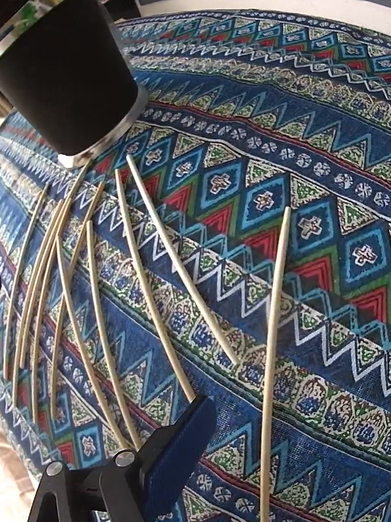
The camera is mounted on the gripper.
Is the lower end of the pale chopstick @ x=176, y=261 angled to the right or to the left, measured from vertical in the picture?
Right
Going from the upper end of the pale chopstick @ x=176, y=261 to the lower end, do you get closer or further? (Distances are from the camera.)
Closer
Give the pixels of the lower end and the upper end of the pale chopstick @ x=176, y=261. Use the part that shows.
x=237, y=363 and x=128, y=154
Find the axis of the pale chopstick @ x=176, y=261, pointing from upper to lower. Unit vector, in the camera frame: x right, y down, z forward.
x=0.45, y=0.75, z=-0.49
